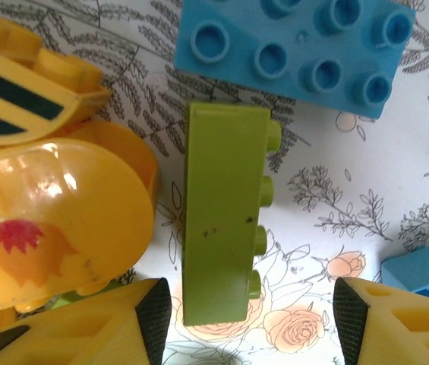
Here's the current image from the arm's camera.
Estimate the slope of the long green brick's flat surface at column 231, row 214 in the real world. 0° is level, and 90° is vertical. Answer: 2 deg
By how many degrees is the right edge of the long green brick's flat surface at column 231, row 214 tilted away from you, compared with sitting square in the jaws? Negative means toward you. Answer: 14
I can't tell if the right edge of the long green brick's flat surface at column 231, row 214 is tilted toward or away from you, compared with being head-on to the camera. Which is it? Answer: Away
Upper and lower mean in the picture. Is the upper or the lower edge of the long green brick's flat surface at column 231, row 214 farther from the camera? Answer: Lower
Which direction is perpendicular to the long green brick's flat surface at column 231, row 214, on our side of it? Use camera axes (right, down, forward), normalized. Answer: [0.13, 0.30, -0.94]
